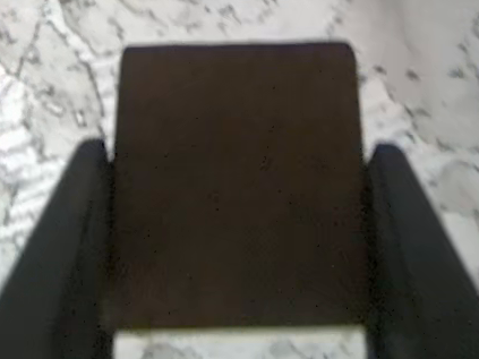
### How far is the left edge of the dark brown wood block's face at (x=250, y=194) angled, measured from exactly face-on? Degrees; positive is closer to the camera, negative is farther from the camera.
-1

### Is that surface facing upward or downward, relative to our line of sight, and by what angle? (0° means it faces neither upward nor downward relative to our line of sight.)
4 degrees up

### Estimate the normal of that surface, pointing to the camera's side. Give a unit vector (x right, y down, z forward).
x=-0.04, y=-0.09, z=-0.99

